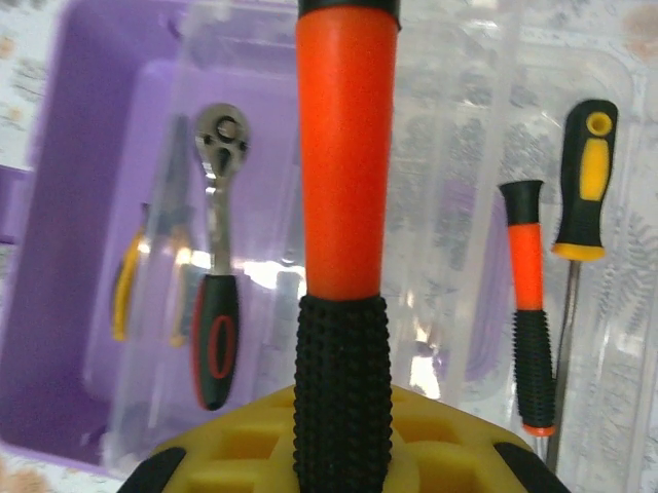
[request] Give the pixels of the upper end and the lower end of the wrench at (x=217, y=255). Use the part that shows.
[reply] (x=223, y=103) and (x=213, y=410)
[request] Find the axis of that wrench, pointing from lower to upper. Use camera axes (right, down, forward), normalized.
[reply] [0.01, -1.00, 0.07]
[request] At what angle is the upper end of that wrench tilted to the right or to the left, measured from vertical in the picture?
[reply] 2° to the right
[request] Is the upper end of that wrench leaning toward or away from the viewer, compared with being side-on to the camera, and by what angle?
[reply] 3° away from the viewer
